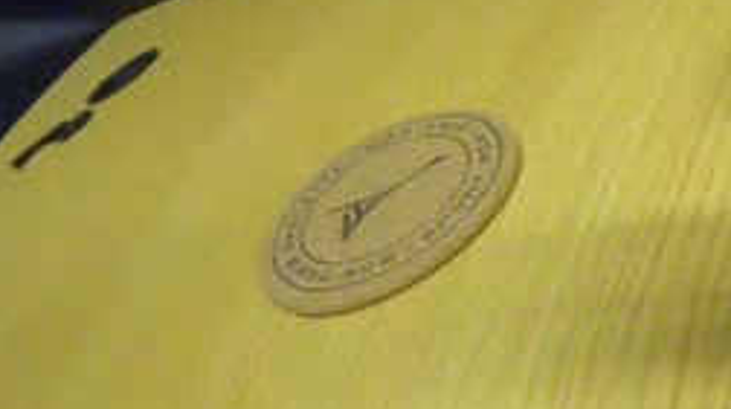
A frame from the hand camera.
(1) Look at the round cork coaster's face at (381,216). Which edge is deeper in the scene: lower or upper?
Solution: Upper
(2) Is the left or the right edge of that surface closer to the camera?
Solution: Right
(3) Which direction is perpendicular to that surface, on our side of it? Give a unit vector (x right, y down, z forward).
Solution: x=-0.48, y=-0.70, z=-0.53
